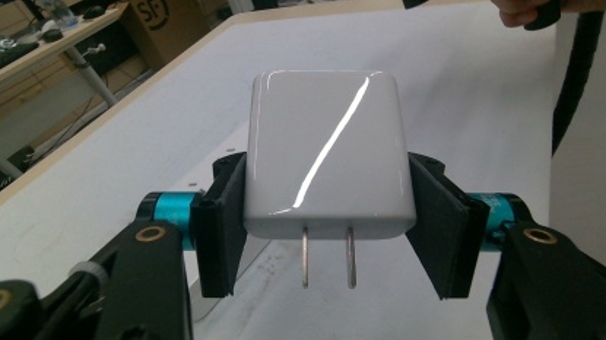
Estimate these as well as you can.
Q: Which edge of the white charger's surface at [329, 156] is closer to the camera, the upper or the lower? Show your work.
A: Normal (right, down, forward): (-0.01, -0.44, -0.90)
Result: lower
